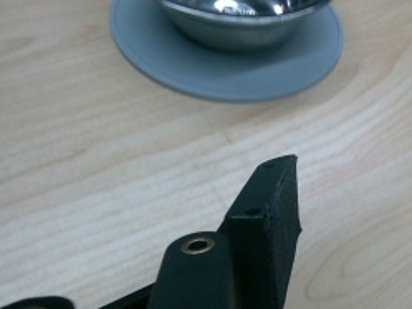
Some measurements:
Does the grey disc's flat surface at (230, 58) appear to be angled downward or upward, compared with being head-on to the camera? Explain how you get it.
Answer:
Normal (right, down, forward): (-0.11, -0.58, -0.81)
Result: up
